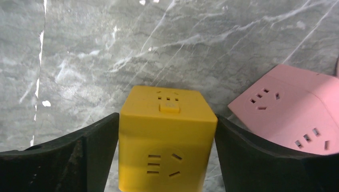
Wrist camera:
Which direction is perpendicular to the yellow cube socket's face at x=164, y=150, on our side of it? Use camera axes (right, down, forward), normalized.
x=0.03, y=0.30, z=-0.95
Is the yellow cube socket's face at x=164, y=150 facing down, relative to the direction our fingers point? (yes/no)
no
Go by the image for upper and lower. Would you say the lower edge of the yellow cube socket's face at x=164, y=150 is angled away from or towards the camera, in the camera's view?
away from the camera
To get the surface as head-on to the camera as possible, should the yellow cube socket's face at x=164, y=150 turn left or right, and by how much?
turn it 1° left
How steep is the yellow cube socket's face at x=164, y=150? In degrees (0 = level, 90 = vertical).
1°
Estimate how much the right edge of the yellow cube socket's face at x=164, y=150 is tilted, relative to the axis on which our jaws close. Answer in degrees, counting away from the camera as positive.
3
